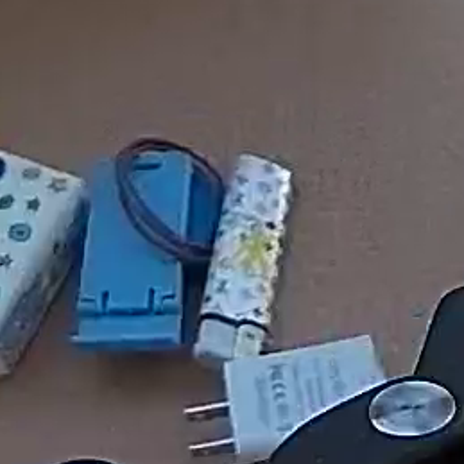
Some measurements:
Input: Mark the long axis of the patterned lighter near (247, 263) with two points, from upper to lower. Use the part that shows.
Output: (266, 158) and (229, 369)
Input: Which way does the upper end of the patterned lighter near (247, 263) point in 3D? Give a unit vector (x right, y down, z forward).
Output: [0.18, -0.81, 0.55]
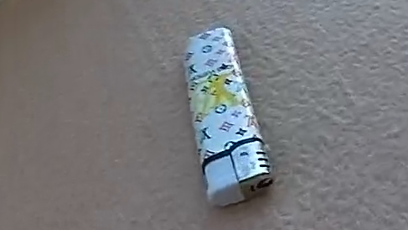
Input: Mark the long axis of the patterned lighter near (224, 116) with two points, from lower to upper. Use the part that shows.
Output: (244, 202) and (207, 29)
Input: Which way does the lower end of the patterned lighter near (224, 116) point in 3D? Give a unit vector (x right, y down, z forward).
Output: [0.14, 0.71, -0.69]
